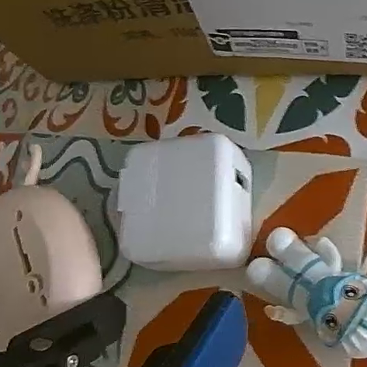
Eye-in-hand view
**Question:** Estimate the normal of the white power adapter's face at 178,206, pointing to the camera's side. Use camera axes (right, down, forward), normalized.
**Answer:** (-0.44, -0.28, -0.85)

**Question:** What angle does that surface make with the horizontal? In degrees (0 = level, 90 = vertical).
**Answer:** 2 degrees.

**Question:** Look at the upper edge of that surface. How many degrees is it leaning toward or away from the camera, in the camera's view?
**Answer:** 16 degrees away from the camera.

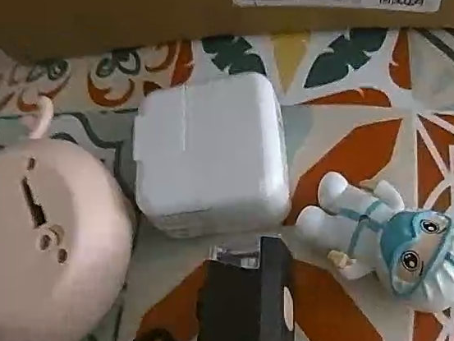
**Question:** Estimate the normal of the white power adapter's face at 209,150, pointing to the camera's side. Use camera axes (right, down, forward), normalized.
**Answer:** (-0.24, -0.41, -0.88)

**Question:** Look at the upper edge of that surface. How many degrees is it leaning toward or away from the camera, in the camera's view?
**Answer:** 27 degrees away from the camera.

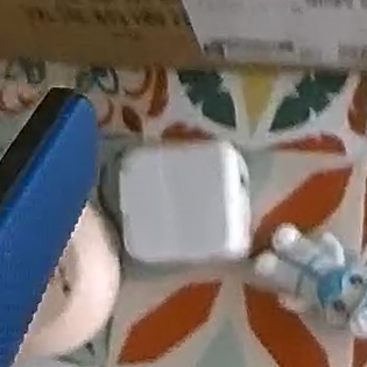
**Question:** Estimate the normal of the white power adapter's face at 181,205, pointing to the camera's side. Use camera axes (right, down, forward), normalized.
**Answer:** (-0.28, -0.20, -0.94)

